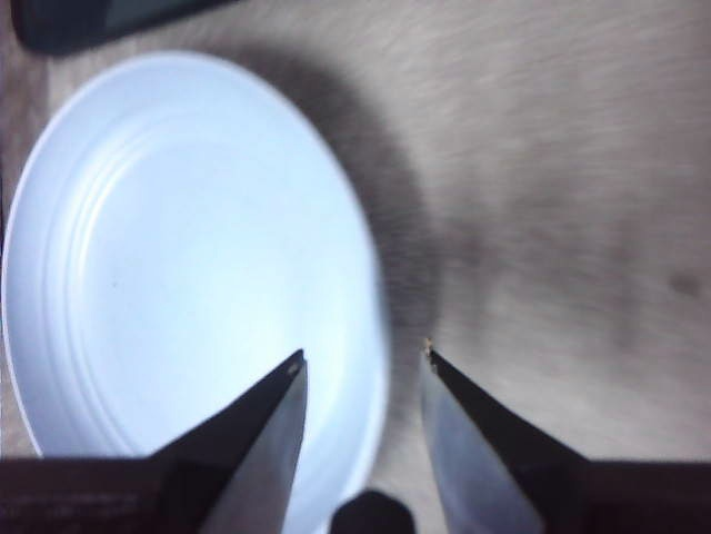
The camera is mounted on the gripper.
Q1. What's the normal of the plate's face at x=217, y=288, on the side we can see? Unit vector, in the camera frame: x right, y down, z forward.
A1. [-0.44, 0.05, -0.90]

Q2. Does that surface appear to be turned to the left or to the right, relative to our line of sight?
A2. left

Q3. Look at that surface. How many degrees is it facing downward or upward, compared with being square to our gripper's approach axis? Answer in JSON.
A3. {"direction": "up", "degrees": 18}

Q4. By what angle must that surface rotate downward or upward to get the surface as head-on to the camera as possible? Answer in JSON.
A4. {"turn": "up", "degrees": 6}

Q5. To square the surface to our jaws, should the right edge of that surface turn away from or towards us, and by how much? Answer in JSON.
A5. {"turn": "away", "degrees": 26}

